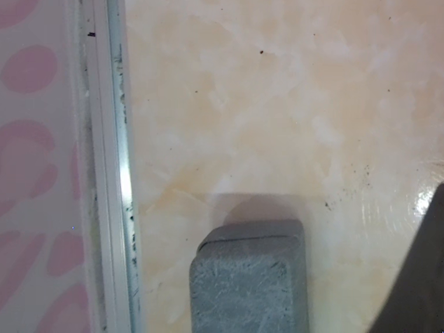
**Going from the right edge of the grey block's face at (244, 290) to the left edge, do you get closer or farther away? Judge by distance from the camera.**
Farther away

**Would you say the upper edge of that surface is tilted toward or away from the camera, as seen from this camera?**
Toward the camera

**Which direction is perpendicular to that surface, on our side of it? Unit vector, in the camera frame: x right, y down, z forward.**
[-0.43, 0.40, -0.81]

